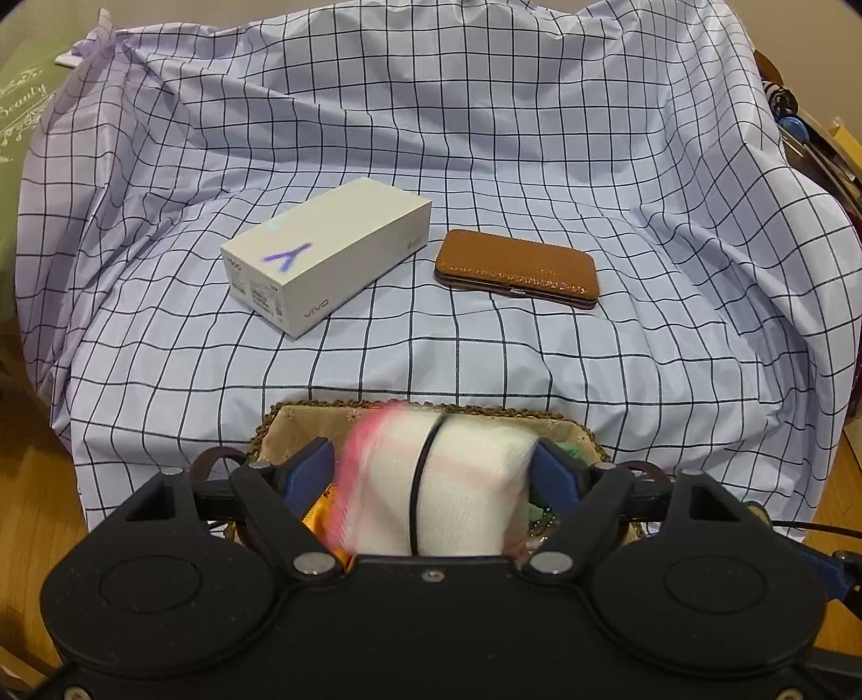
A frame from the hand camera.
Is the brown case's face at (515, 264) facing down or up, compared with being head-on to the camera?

up

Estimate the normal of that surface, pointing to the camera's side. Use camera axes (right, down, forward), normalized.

[0.03, -0.66, -0.75]

